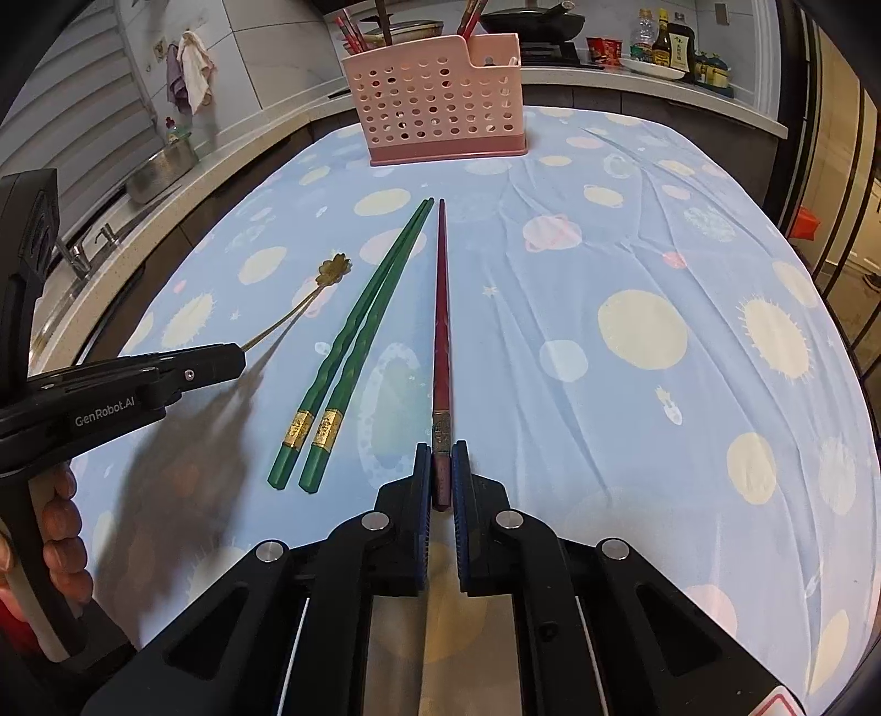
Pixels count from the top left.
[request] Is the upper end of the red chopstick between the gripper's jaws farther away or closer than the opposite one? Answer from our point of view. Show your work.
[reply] Ends: upper (x=442, y=199); lower (x=441, y=511)
Axis, lower to upper (right, down, forward): x=0.00, y=-0.78, z=0.63
Result: Farther away
